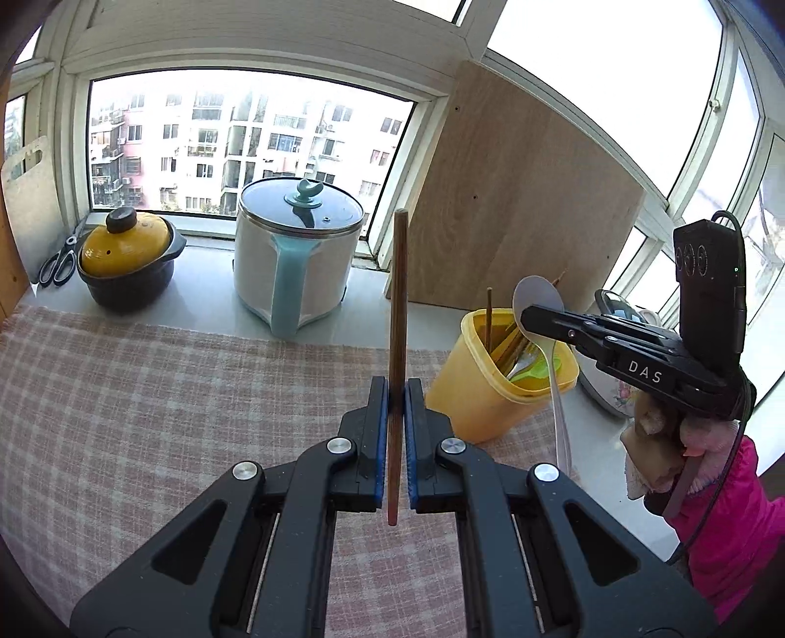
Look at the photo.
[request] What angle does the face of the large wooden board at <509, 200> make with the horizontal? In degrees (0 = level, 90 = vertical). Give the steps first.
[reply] Normal (right, down, forward): (0.22, 0.58, -0.78)
Up: (0.32, -0.71, -0.63)
Result: 81 deg.
